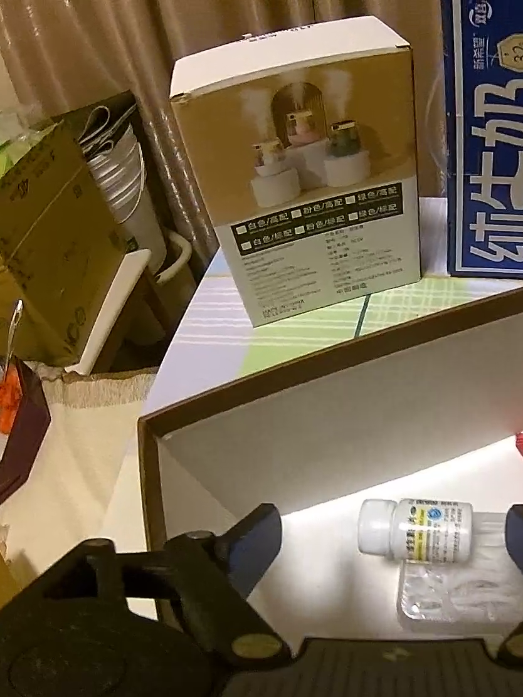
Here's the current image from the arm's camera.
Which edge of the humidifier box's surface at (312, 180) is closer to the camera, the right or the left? Left.
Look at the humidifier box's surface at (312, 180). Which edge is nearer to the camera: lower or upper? Upper.
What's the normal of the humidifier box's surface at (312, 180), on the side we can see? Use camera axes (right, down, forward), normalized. [0.13, 0.72, -0.68]
